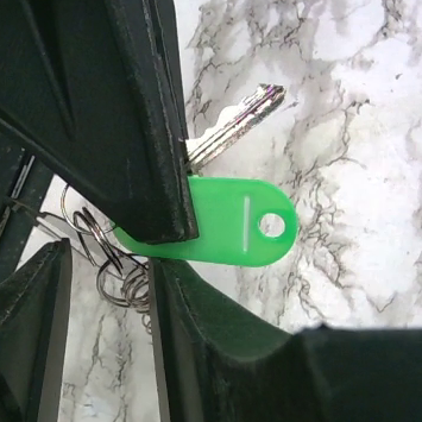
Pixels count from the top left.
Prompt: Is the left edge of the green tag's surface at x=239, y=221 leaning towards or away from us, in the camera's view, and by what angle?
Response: Away from us by 5 deg

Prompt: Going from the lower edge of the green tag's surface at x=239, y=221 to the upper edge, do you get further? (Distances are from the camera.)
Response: No

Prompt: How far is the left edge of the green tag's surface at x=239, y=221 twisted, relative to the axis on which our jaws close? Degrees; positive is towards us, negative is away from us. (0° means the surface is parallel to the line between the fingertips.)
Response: -17

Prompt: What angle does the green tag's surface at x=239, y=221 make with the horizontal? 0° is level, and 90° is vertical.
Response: 31 deg

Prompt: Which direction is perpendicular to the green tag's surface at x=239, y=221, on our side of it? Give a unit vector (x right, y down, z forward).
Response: (-0.13, 0.19, -0.97)

